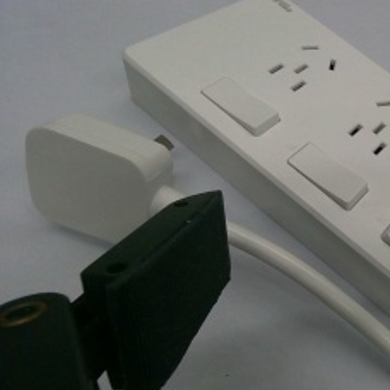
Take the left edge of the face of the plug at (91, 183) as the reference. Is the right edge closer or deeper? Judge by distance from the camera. Closer
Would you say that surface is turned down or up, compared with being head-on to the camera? Down
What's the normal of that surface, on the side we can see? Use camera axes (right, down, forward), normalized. [-0.44, 0.49, -0.76]
